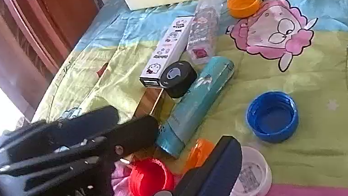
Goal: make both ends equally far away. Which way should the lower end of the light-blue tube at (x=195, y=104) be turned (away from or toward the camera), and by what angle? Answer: turn it away from the camera by 18 deg
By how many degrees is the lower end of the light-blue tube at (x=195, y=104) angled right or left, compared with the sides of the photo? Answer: left by 33 deg
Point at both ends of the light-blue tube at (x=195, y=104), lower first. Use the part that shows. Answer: (x=165, y=151) and (x=227, y=57)
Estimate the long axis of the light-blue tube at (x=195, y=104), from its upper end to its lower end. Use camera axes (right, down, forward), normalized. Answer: x=-0.58, y=0.77, z=-0.26
